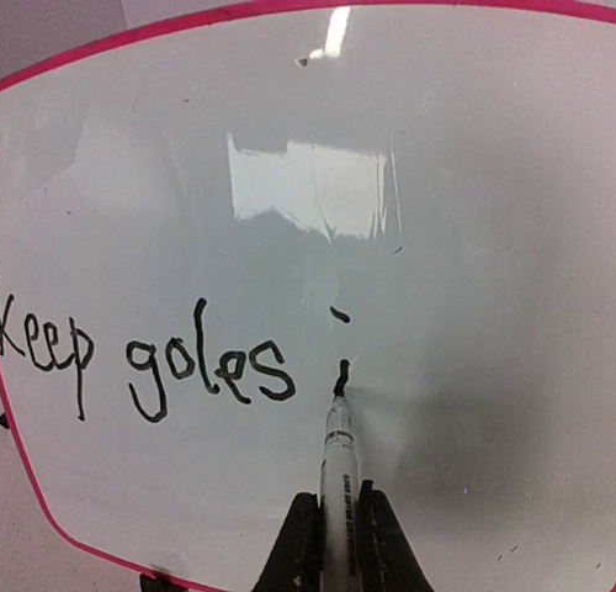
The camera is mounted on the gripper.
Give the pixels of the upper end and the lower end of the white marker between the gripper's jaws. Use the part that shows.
<341, 360> and <339, 591>
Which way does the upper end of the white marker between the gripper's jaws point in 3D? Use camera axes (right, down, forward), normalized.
x=0.08, y=-0.21, z=0.97
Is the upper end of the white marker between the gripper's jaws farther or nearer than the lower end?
farther
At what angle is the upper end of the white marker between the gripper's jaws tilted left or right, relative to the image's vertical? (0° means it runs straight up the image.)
0 degrees
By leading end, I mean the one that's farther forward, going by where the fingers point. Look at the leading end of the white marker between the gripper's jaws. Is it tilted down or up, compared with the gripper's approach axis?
down
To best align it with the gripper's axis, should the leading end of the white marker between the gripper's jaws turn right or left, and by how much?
turn it left by 1 degree
